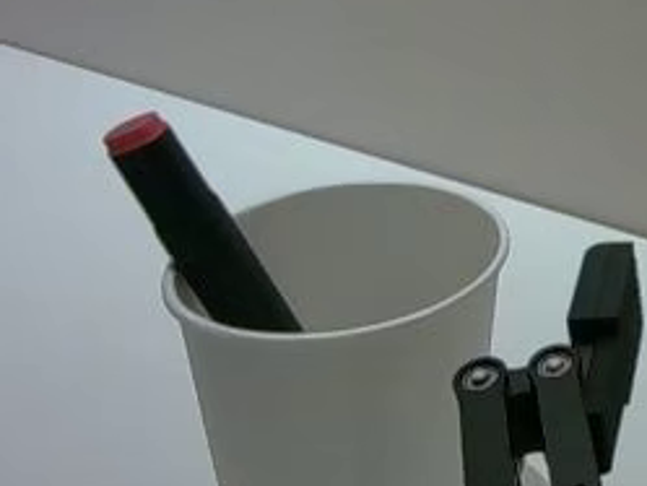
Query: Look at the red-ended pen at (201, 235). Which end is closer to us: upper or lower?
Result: Upper.
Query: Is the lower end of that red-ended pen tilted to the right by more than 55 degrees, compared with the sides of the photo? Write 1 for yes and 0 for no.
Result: 0
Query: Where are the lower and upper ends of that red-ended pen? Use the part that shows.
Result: (276, 346) and (124, 122)
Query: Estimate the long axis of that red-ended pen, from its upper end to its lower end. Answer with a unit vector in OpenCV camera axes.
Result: [0.50, 0.81, 0.31]
